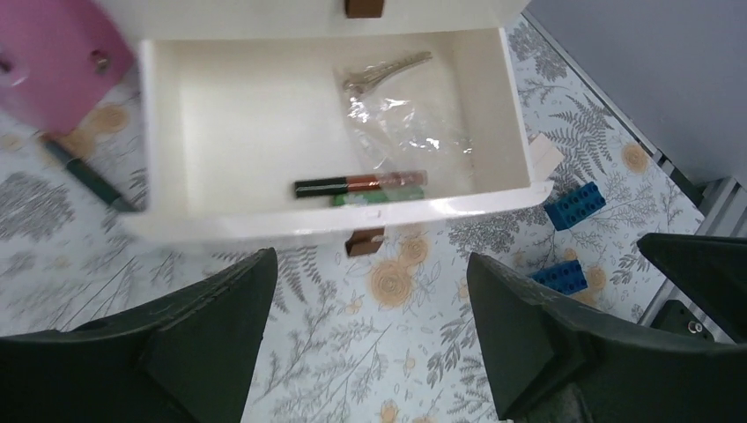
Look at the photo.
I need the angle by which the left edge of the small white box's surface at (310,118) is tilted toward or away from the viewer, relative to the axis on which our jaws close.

Toward the viewer by 14°

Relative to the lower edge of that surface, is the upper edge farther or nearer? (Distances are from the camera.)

Farther

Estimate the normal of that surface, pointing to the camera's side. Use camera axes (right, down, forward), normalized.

(0.24, -0.17, -0.96)

